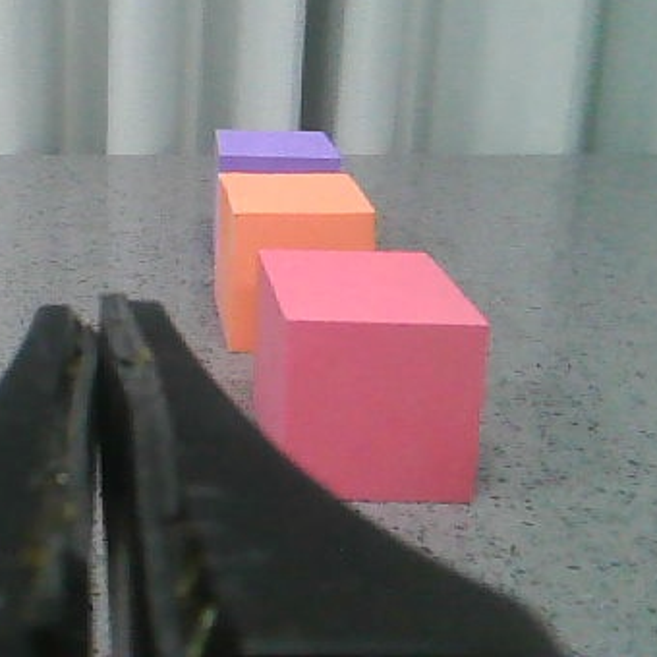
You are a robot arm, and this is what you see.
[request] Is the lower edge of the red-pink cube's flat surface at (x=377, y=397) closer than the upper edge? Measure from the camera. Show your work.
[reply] Normal (right, down, forward): [0.14, 0.43, -0.89]
Result: No
